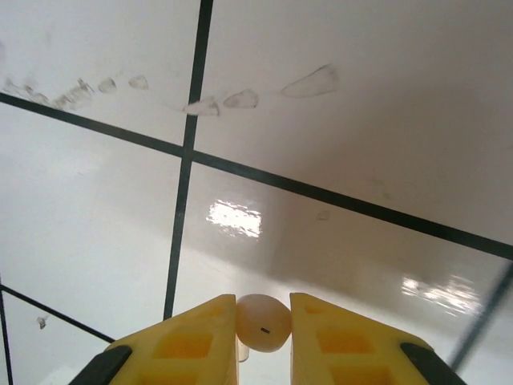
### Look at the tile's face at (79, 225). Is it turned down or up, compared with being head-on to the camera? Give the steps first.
Normal (right, down, forward): [-0.32, 0.29, -0.90]
Result: Down

